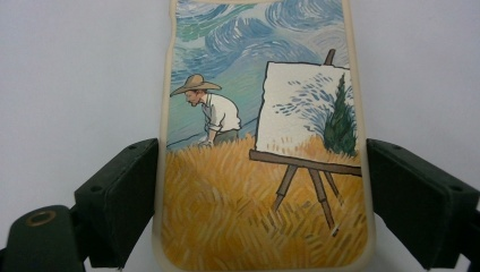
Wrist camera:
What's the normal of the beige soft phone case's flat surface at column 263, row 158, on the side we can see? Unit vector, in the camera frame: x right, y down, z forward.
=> [-0.04, -0.17, -0.99]
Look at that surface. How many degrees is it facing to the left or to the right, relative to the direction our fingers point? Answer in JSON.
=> {"direction": "left", "degrees": 3}
